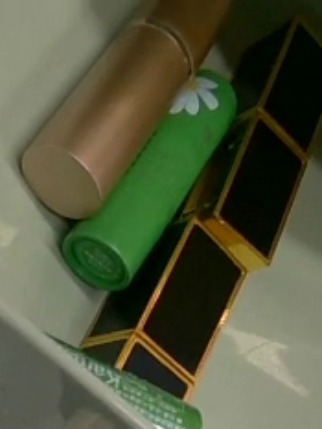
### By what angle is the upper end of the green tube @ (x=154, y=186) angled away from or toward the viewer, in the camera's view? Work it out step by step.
Ends: upper (x=228, y=79); lower (x=87, y=284)
Axis, lower to upper (right, down, forward): (0.46, -0.67, 0.58)
Result: 38° away

